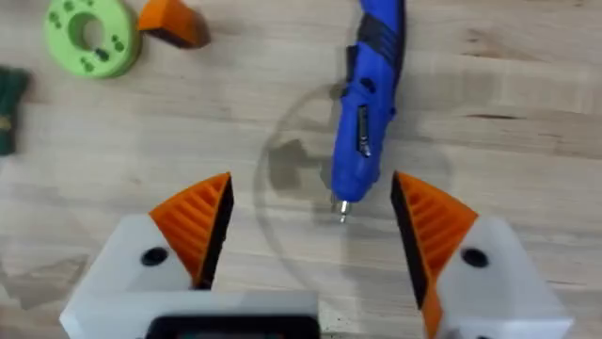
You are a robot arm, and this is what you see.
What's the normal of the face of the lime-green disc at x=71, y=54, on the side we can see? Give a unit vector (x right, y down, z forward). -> (-0.05, 0.16, -0.99)
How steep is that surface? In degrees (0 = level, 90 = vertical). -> 0 degrees
